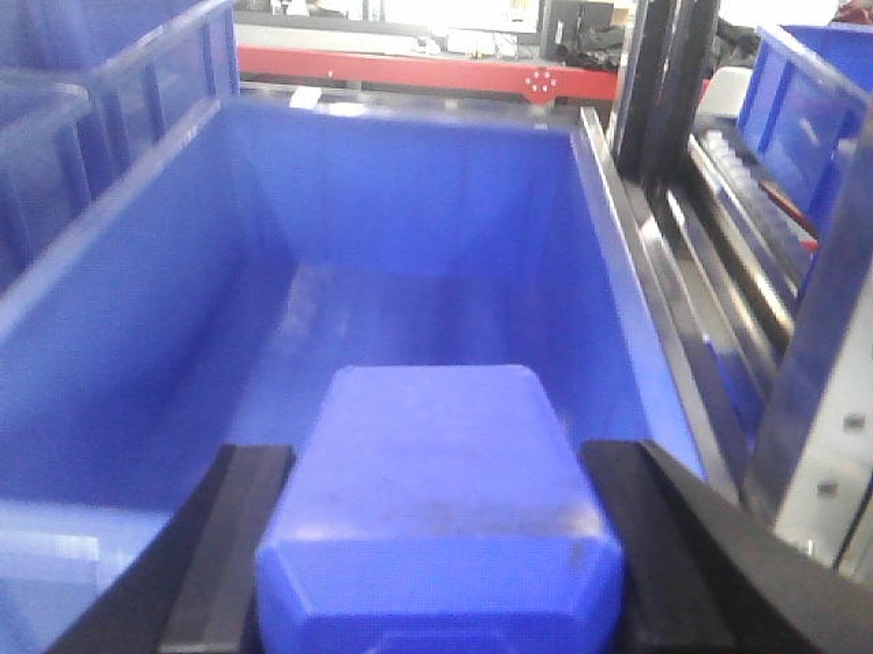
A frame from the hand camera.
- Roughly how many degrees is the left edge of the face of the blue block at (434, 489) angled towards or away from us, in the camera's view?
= 2 degrees towards.
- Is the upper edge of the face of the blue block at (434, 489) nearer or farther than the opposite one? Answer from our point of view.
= Farther.
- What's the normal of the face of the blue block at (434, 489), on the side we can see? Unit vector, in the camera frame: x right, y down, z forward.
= (0.02, -0.94, -0.35)
